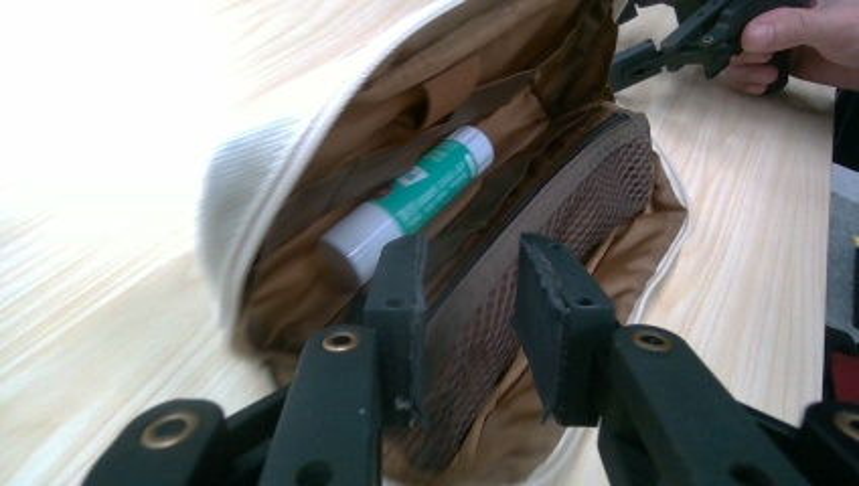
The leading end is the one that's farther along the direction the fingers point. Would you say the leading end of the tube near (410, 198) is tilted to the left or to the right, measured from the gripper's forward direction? to the right
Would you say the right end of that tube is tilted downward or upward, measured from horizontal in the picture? upward
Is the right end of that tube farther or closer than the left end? farther
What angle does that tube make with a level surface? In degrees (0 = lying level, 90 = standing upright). 0 deg
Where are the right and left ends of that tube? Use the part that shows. (486, 136) and (336, 260)
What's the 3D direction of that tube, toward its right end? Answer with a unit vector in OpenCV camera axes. x=0.62, y=-0.58, z=0.53
